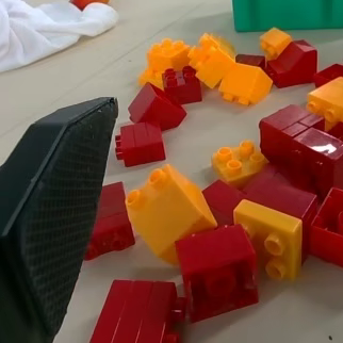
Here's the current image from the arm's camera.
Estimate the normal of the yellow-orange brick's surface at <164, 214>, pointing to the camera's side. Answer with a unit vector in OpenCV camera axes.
x=-0.40, y=-0.09, z=-0.91
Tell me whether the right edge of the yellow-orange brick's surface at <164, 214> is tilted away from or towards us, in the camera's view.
towards us
